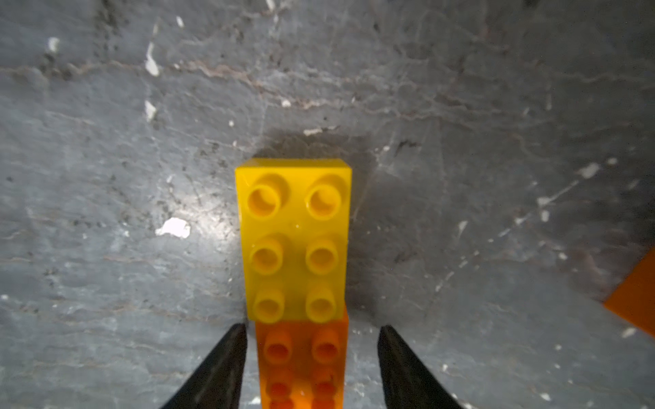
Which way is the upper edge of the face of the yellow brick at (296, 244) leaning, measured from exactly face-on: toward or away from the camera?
Toward
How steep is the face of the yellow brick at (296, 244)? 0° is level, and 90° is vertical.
3°
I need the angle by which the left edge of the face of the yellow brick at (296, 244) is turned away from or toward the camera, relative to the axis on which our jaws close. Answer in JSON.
{"direction": "toward", "degrees": 5}
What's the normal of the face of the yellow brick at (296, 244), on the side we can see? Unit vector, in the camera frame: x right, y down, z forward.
[0.12, 0.28, -0.95]
